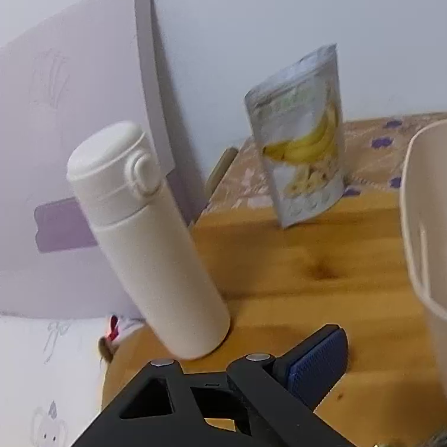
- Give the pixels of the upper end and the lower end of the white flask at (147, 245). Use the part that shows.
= (102, 128) and (206, 356)
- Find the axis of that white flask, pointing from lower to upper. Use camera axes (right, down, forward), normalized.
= (-0.29, -0.80, -0.53)
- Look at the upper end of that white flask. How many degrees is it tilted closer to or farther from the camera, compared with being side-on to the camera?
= Closer by 33 deg.
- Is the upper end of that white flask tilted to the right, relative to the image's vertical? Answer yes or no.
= No.
